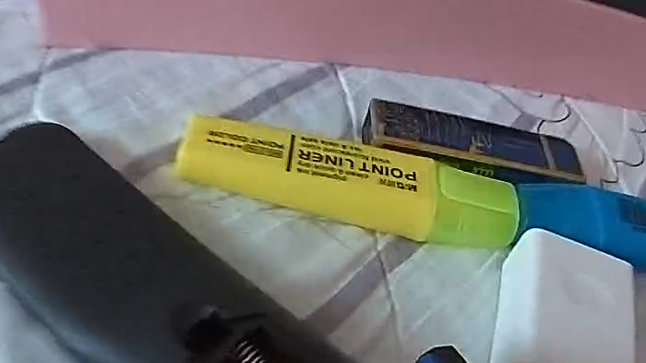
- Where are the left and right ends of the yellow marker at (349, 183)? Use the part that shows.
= (179, 143) and (517, 226)
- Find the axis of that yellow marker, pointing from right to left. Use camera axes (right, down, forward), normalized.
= (-0.97, -0.23, -0.06)
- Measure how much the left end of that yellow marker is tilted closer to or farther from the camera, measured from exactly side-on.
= closer by 6 degrees
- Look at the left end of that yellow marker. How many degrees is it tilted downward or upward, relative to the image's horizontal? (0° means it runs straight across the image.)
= up by 14 degrees
